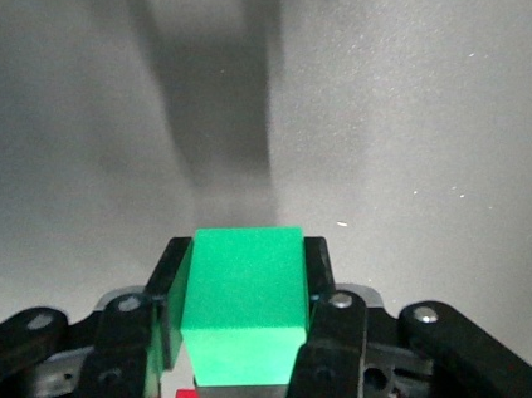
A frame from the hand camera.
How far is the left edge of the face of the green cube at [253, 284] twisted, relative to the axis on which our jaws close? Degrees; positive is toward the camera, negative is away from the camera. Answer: -1
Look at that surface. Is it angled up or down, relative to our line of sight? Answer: Up.
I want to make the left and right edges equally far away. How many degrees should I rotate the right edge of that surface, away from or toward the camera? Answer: Turn it 4 degrees away from the camera.
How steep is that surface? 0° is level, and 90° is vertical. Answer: 89 degrees.
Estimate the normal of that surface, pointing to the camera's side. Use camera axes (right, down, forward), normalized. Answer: [-0.05, -0.64, -0.77]
